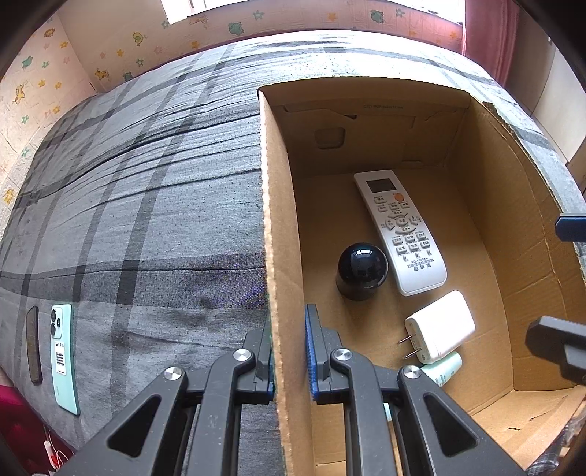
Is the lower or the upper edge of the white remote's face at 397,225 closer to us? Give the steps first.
Normal (right, down, forward): (-0.15, -0.56, -0.81)
Result: Lower.
